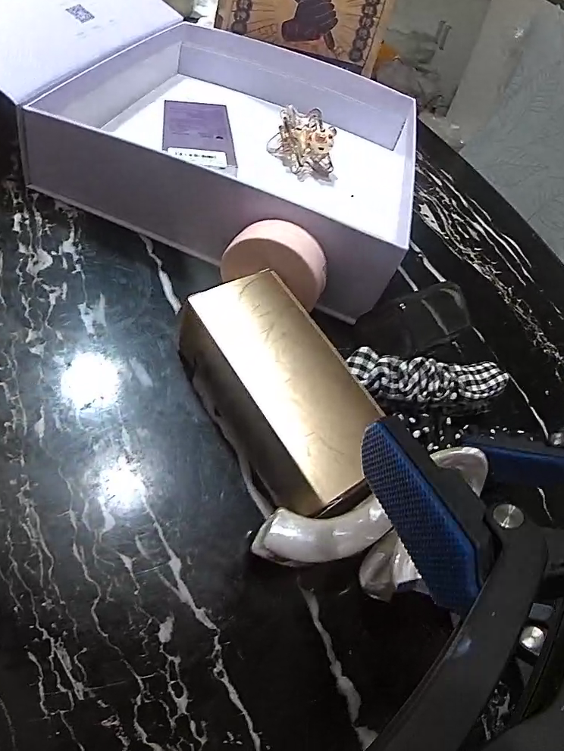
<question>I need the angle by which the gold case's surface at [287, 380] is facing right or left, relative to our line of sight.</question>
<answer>right by 20°</answer>
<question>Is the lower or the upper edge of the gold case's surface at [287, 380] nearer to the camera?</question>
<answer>lower</answer>
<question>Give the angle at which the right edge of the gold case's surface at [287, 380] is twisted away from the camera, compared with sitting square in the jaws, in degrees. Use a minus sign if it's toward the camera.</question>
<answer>4</answer>
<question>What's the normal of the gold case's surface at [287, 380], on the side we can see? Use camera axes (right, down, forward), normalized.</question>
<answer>x=0.28, y=-0.49, z=-0.82</answer>
